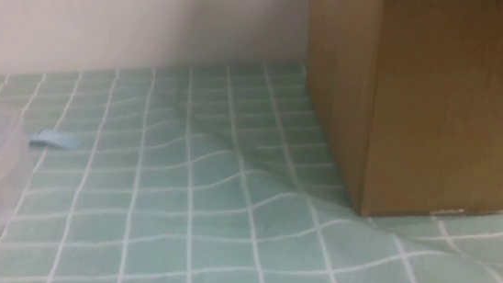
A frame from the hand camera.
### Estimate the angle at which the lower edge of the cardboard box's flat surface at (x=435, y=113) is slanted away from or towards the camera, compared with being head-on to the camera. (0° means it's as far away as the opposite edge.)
28° away.

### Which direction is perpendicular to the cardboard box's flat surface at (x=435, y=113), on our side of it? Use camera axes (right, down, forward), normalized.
(-0.01, 0.49, -0.87)

